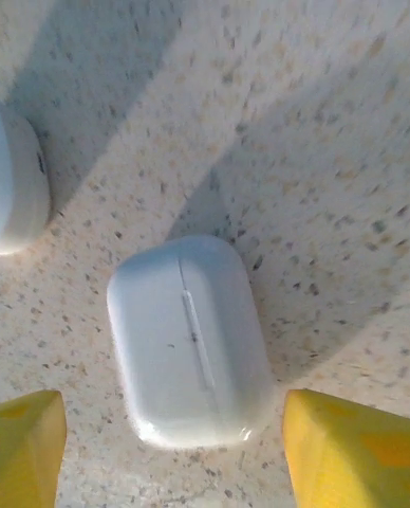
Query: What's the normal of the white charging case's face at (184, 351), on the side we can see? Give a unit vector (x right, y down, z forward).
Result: (-0.27, -0.06, -0.96)
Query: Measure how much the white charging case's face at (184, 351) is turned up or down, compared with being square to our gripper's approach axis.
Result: Up by 30°.
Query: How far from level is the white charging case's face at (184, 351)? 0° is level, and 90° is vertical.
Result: 3°.
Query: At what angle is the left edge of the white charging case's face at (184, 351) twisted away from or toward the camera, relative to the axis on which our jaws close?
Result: Away from the camera by 20°.
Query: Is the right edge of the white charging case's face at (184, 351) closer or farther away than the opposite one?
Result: Closer.
